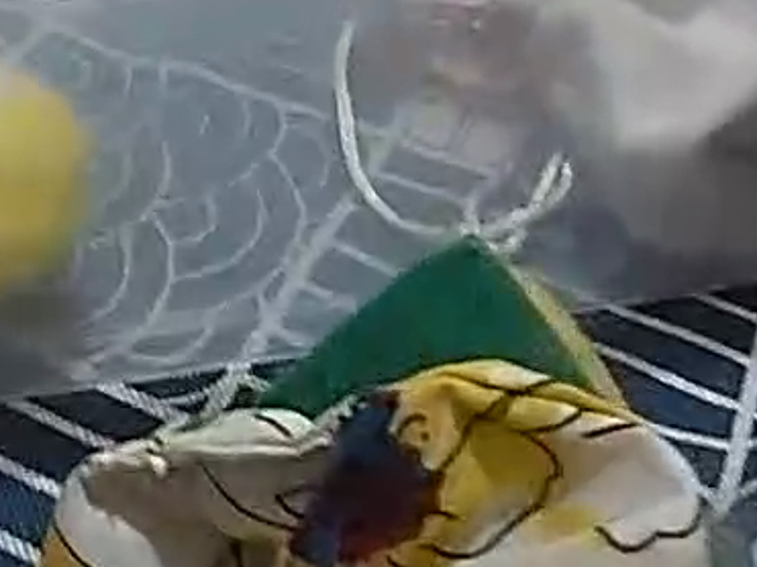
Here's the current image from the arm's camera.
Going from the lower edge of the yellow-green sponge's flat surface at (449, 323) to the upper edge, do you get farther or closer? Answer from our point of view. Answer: farther
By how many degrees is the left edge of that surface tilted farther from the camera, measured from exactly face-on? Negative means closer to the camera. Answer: 36
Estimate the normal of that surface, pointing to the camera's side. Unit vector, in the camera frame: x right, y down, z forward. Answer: (-0.58, -0.42, -0.70)
